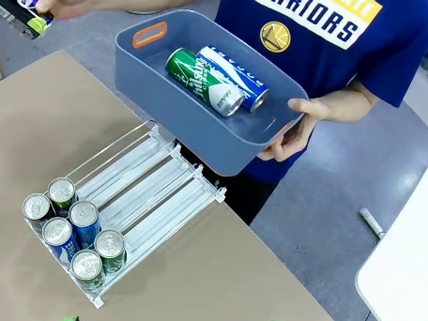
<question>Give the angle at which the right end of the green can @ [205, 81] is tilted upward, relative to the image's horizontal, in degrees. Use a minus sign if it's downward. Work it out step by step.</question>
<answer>Ends: right [238, 108]; left [171, 55]
Result: -38</answer>
